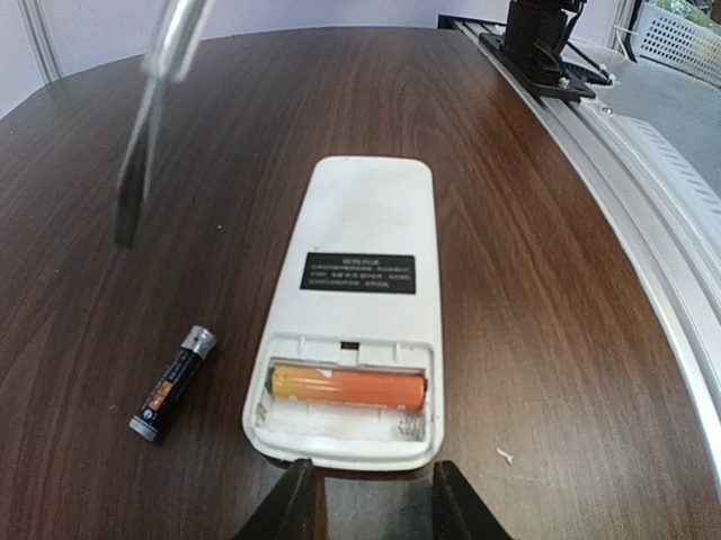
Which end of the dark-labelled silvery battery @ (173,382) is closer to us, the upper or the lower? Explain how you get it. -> Ends: upper (207,330); lower (141,435)
Axis, lower to upper (right, down, forward): [0.36, -0.70, 0.62]
Result: lower
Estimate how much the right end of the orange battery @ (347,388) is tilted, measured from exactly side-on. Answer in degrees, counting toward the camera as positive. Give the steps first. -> Ends: right (424,394); left (270,379)
Axis, left to right (right, down, forward): [0.99, 0.07, -0.09]
Result: 6
